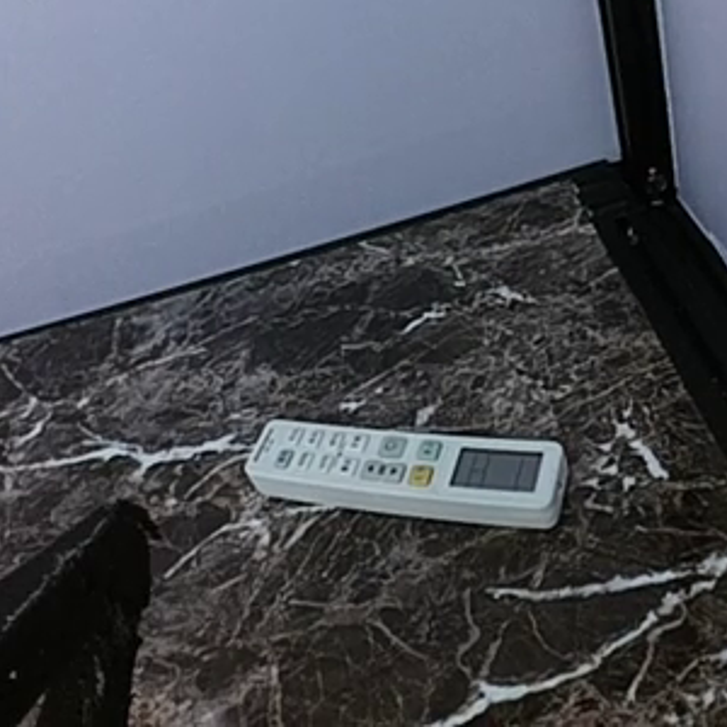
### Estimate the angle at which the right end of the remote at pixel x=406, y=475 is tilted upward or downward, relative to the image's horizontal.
8 degrees down

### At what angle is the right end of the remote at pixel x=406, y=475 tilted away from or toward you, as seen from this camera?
24 degrees toward

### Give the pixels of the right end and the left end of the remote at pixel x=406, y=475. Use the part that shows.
x=564, y=492 and x=248, y=450

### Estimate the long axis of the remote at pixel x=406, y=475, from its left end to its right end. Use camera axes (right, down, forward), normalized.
x=0.89, y=0.08, z=-0.44

